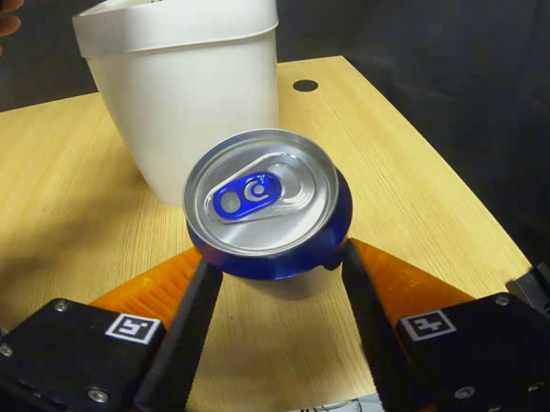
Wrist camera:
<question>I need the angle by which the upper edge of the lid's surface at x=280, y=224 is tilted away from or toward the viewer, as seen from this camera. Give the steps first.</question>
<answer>Normal (right, down, forward): (-0.14, -0.15, -0.98)
Result: 5° away from the viewer.</answer>
